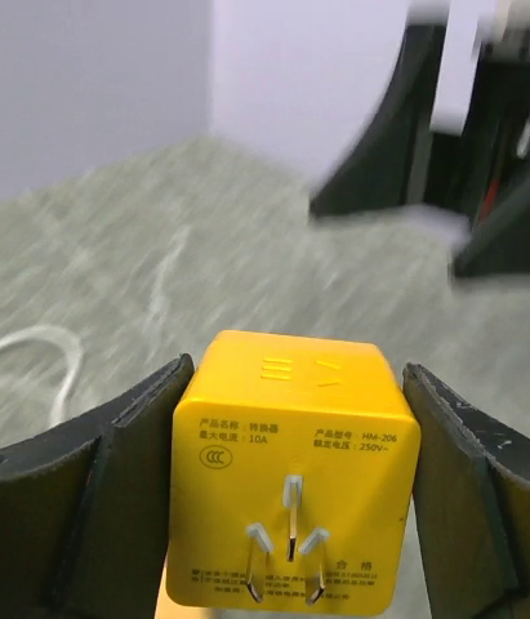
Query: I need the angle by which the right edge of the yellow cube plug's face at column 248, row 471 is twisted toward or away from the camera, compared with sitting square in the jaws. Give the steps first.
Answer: Normal (right, down, forward): x=-0.04, y=0.07, z=-1.00
Line between the fingertips: x=0.99, y=0.01, z=-0.12
Result: 5 deg away
